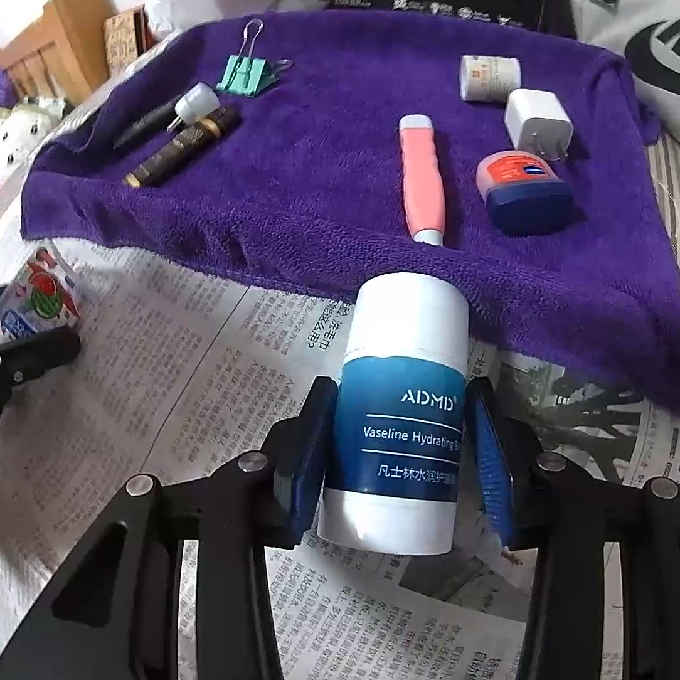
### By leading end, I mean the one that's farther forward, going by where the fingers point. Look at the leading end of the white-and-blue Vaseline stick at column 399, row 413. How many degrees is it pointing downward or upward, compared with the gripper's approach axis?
49 degrees up

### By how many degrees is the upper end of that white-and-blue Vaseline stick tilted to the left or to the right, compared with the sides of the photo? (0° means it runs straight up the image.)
6 degrees right

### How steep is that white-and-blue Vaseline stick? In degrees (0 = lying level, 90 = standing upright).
5 degrees

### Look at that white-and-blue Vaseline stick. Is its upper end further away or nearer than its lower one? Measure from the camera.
further away

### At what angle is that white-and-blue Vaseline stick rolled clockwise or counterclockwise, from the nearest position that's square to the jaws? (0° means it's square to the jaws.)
8 degrees CW

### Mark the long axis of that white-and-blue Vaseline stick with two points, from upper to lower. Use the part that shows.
column 414, row 273 and column 383, row 552

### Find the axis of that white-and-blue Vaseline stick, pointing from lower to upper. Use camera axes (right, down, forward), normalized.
[0.17, -0.94, 0.31]

